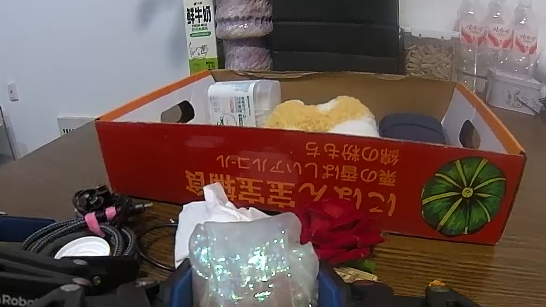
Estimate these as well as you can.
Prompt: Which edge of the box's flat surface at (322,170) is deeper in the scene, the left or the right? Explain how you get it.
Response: Normal (right, down, forward): x=-0.29, y=0.42, z=-0.86
Result: Left

